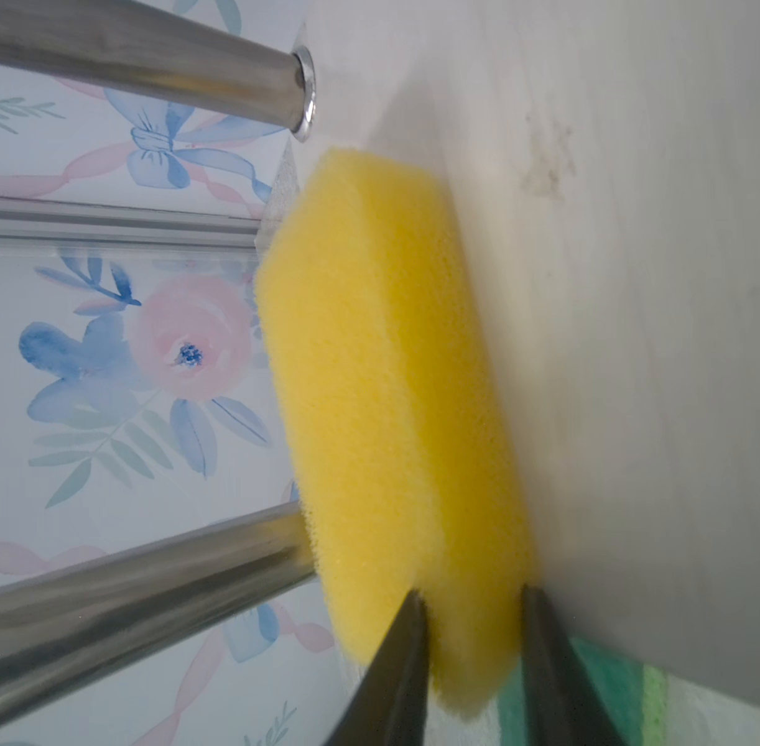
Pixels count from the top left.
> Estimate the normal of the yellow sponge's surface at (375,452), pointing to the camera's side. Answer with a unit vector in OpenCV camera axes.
(-0.83, 0.13, -0.54)
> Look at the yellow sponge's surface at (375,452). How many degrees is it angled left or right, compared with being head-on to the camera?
left by 59 degrees
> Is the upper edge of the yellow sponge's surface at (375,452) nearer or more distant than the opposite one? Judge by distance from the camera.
nearer
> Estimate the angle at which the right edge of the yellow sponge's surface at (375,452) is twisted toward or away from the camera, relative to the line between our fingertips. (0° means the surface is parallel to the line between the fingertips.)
toward by 44 degrees
